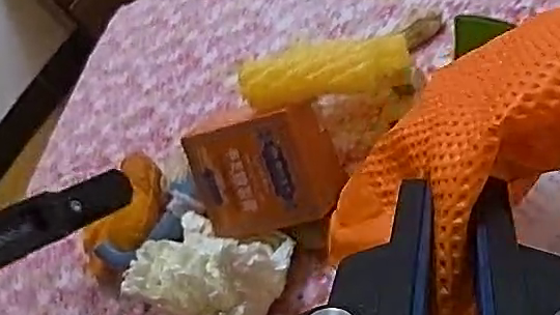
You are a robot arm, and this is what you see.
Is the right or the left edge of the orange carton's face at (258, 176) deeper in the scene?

left

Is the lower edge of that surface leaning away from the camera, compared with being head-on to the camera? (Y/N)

Y

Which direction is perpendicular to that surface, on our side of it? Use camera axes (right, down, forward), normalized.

(-0.30, 0.27, -0.92)

